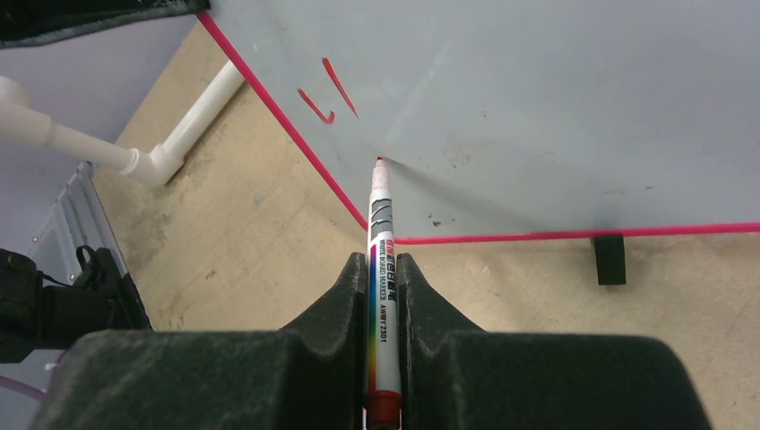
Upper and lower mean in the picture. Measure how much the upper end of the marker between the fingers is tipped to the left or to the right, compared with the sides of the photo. to the left by 1°
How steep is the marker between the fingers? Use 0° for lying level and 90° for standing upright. 31°
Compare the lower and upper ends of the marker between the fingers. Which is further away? the upper end
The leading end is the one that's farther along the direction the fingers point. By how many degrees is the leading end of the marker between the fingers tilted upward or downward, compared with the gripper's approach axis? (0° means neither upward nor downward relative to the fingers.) downward by 12°
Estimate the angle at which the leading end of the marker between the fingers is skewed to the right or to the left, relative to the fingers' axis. to the left by 1°
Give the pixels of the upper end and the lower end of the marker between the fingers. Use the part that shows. <380, 158> and <384, 429>
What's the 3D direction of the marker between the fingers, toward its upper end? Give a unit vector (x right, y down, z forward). x=-0.01, y=-0.55, z=0.83
